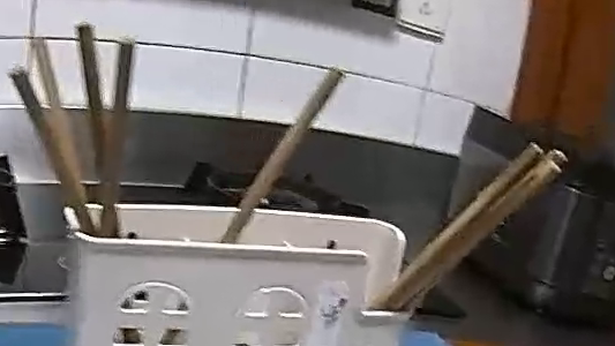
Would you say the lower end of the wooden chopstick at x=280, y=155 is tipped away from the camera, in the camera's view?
yes
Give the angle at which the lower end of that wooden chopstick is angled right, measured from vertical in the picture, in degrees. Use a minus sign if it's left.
-33
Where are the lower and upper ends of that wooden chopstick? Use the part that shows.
x=223, y=244 and x=338, y=69
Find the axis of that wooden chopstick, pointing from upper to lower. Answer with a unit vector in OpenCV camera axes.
x=-0.55, y=0.82, z=0.16
